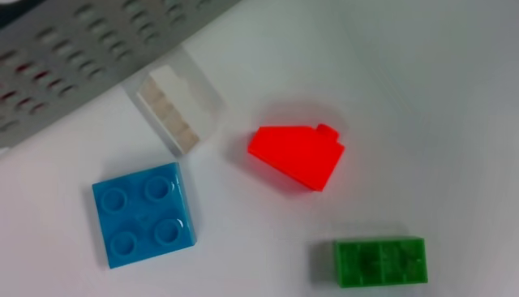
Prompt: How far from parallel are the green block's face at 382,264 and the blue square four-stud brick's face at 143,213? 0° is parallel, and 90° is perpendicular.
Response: 7 degrees

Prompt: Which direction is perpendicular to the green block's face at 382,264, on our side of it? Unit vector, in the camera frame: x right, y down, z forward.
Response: (-0.05, -0.15, -0.99)

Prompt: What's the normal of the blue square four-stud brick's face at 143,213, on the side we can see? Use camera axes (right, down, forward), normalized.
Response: (0.04, -0.06, -1.00)

